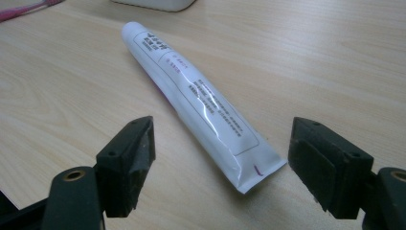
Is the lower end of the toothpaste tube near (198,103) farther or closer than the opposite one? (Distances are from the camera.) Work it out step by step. Ends: lower (264,180); upper (128,23)
Axis, upper to lower (right, down, forward): x=0.57, y=0.67, z=-0.48
Result: Closer
